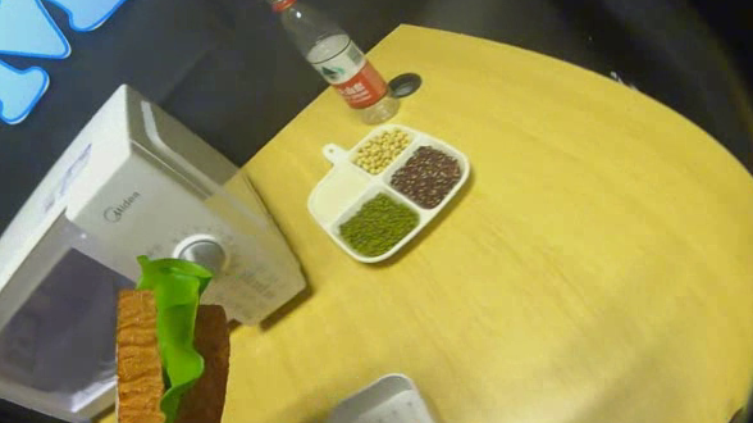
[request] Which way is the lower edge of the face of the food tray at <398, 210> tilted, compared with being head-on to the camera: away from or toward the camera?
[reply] Toward the camera
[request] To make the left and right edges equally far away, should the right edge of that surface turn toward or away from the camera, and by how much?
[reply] Turn it 27° away from the camera
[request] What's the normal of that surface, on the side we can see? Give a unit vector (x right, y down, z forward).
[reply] x=-0.44, y=-0.49, z=-0.75
